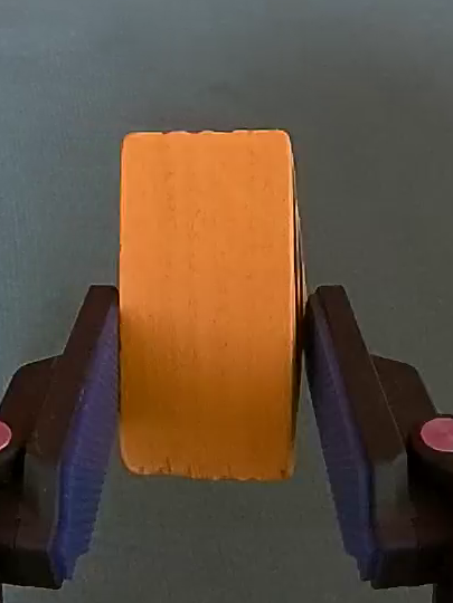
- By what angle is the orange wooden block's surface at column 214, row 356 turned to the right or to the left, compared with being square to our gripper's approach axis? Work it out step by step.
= Normal (right, down, forward): x=-0.09, y=0.11, z=-0.99
Fingers: x=-0.02, y=-0.50, z=0.87
Result: to the left by 7°
